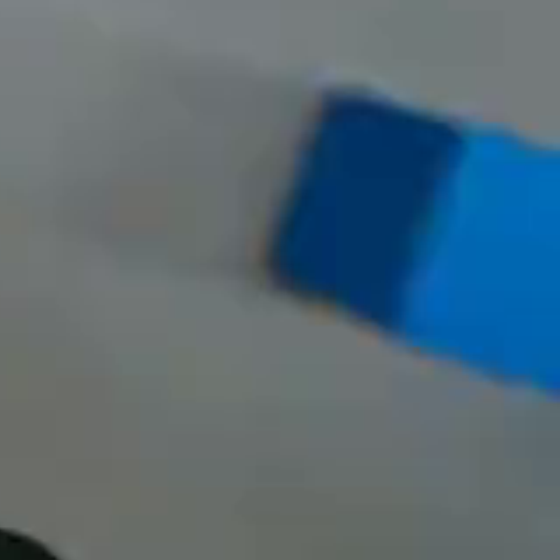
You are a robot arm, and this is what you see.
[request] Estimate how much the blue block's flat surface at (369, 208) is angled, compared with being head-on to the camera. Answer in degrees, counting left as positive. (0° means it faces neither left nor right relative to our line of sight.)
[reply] 56
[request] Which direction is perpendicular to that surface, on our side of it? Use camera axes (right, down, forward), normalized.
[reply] [-0.82, -0.25, -0.51]
